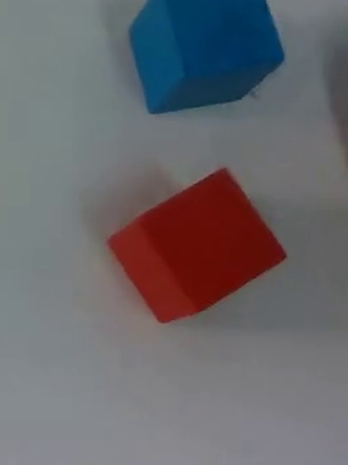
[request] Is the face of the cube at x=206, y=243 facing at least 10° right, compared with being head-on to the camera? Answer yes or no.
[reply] yes
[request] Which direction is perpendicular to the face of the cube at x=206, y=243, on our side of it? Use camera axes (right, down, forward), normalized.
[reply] (0.33, -0.24, -0.91)
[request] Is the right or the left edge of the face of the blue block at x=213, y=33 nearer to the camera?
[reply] left
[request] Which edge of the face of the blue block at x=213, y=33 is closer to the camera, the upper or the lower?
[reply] lower
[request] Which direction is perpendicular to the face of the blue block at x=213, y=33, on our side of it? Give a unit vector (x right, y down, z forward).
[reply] (0.31, -0.22, -0.92)
